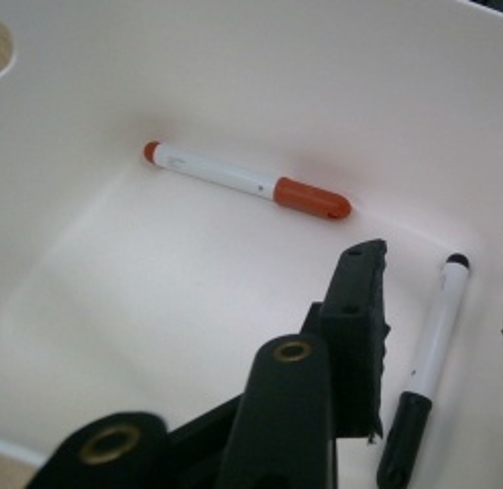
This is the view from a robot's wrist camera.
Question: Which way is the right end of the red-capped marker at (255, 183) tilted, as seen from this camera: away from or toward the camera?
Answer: toward

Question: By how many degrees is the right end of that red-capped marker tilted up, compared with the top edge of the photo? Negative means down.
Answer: -16

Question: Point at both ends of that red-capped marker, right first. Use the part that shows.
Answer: (351, 211) and (144, 151)

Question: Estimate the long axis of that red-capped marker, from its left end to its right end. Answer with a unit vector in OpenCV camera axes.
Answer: (0.89, 0.28, -0.35)

